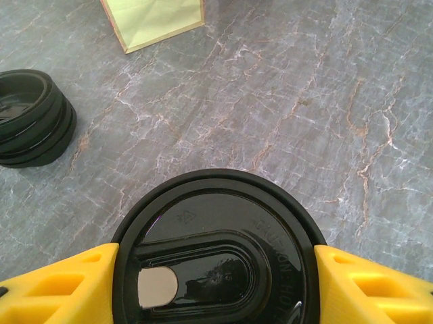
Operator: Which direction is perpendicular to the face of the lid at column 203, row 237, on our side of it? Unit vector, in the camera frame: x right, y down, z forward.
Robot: [-0.03, -0.39, -0.92]
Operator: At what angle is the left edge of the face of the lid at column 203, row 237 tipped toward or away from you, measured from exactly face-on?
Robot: 4° away from me
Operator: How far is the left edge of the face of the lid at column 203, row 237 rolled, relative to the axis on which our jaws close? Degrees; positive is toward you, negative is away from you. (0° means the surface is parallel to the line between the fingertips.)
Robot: 0
